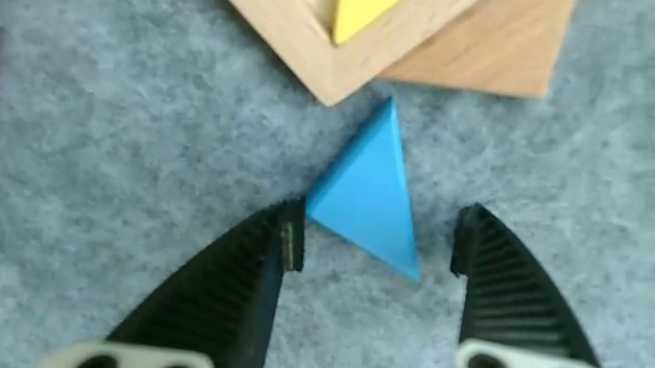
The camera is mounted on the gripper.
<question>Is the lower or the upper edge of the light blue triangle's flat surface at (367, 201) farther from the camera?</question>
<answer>Lower.</answer>
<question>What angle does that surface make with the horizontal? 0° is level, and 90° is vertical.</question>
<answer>7°.</answer>
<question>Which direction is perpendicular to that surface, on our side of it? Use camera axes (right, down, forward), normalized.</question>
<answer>(-0.11, 0.45, -0.89)</answer>
